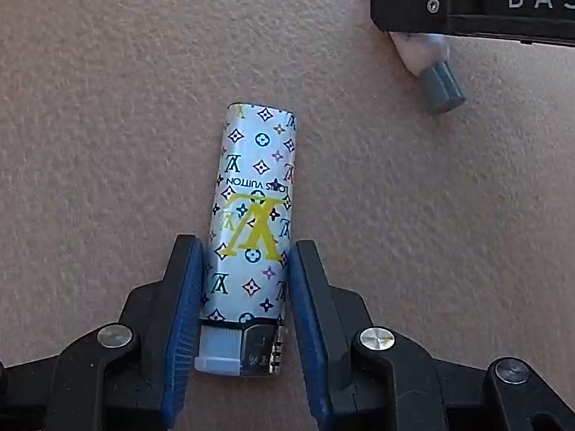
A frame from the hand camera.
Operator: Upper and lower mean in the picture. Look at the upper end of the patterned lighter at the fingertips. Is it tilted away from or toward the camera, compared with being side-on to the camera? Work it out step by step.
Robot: Ends: upper 265,105; lower 236,376
Axis, lower to upper (right, down, forward): (0.07, -0.95, 0.30)
Result: away
